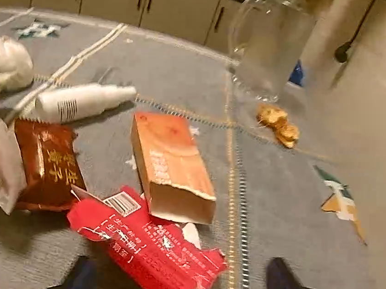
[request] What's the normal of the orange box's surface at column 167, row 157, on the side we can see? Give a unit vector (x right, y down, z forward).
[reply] [0.34, -0.82, -0.46]
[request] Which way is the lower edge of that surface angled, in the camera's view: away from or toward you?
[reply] Toward
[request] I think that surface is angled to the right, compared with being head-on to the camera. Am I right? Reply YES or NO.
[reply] YES
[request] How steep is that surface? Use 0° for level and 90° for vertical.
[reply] 8 degrees
